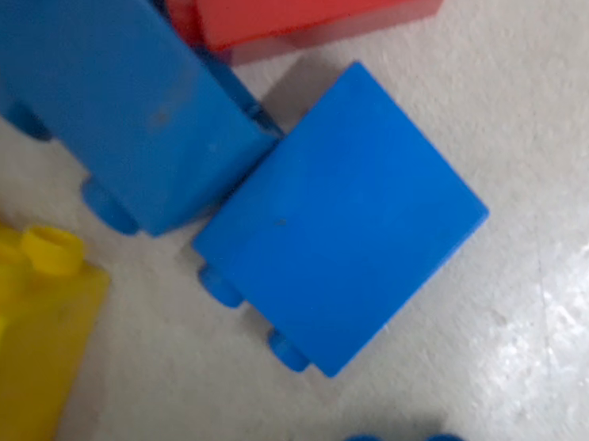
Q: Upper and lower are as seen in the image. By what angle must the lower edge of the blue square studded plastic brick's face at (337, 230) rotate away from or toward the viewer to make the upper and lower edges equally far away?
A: turn it 6 degrees toward the viewer
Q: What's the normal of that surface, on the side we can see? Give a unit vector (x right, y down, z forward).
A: (-0.14, 0.09, -0.99)
